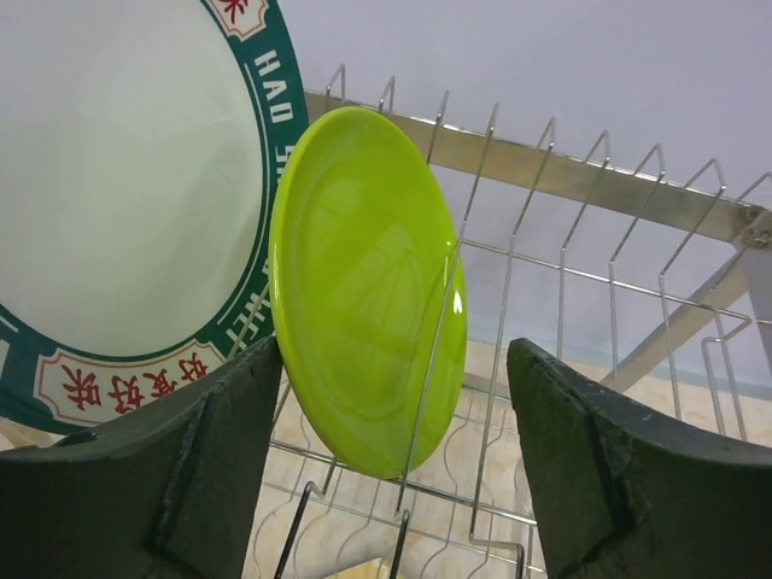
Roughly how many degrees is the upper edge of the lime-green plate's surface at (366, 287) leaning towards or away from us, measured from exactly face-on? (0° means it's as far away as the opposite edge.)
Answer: away from us by 7 degrees
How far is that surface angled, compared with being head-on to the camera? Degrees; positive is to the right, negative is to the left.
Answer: 54
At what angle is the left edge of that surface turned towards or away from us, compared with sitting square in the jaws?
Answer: towards us by 59 degrees
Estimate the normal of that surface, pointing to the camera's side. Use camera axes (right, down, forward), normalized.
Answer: (0.84, -0.07, -0.54)
